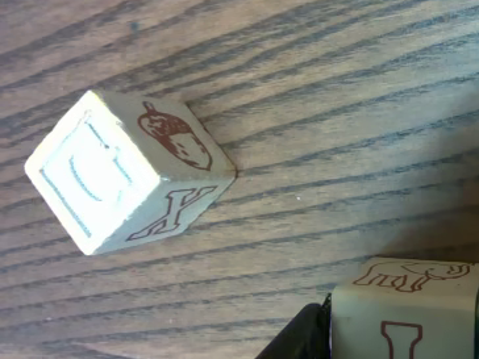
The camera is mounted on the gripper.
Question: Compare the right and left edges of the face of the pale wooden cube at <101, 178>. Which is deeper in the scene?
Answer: The left edge

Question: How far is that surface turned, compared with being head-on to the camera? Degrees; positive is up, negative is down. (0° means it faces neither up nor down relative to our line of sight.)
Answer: -4

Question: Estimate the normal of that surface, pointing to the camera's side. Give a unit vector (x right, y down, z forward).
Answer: (-0.56, 0.05, -0.83)

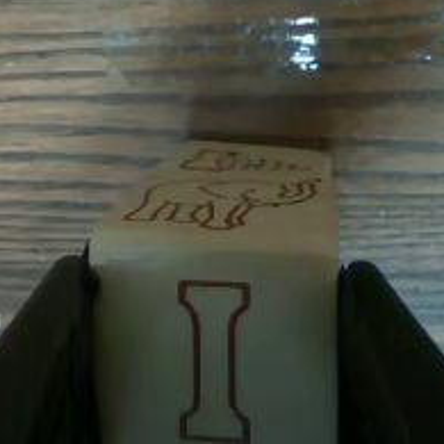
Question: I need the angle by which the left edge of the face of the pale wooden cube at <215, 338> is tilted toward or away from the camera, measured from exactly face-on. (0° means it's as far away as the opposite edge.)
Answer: 7 degrees away from the camera

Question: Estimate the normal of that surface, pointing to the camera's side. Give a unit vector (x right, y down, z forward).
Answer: (-0.11, 0.22, -0.97)

